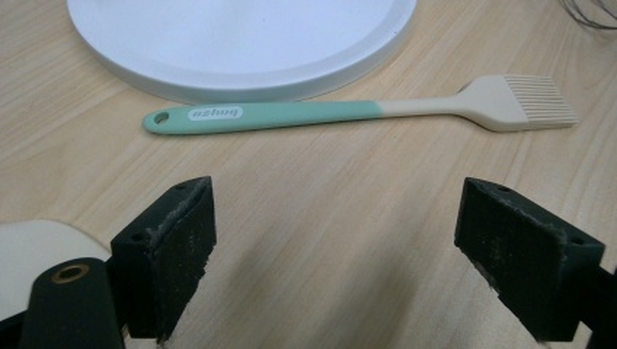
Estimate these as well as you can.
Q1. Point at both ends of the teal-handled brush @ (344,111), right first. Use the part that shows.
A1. (580,97) and (143,124)

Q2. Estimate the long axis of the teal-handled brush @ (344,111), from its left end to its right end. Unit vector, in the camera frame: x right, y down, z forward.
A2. (0.99, -0.08, 0.07)

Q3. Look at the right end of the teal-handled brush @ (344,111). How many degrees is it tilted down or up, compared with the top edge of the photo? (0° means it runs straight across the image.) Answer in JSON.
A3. {"direction": "up", "degrees": 4}

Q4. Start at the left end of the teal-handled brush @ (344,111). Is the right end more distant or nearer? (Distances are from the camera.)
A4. more distant

